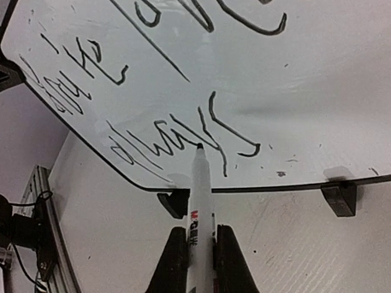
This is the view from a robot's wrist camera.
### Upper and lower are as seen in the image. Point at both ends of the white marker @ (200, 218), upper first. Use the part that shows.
(200, 144) and (200, 292)

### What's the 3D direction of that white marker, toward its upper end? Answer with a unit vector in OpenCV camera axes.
[0.02, -0.49, 0.87]

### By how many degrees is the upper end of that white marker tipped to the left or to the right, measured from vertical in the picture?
0 degrees

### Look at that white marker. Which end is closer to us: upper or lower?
lower

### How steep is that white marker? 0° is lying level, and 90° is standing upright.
26 degrees

